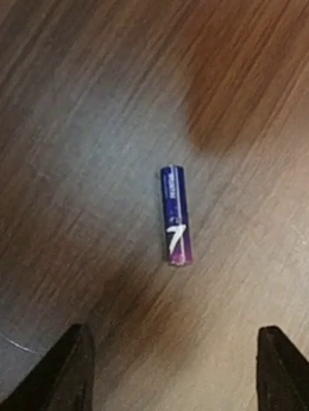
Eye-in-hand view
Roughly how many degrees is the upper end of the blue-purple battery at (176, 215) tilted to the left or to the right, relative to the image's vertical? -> Left by 5°
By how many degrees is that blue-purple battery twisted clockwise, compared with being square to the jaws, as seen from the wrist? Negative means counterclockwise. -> -7
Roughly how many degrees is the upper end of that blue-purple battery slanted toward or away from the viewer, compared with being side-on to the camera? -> Away by 5°
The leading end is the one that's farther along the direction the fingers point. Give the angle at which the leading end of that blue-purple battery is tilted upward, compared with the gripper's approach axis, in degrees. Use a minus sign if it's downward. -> 50
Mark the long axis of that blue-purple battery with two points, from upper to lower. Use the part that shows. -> (171, 165) and (180, 265)
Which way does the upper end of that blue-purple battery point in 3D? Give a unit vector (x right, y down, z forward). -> (-0.08, -0.99, 0.11)
